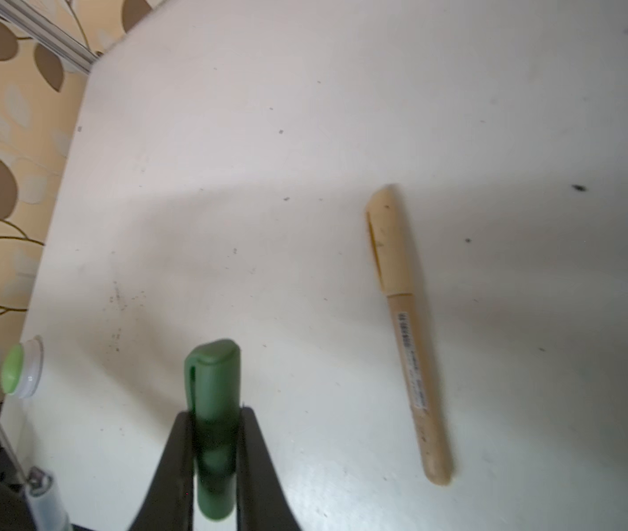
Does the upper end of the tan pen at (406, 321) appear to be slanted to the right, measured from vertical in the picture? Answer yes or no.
No
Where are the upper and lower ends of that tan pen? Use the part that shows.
(376, 189) and (443, 485)
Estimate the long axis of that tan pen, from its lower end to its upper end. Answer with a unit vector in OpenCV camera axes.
(-0.13, -0.95, 0.27)
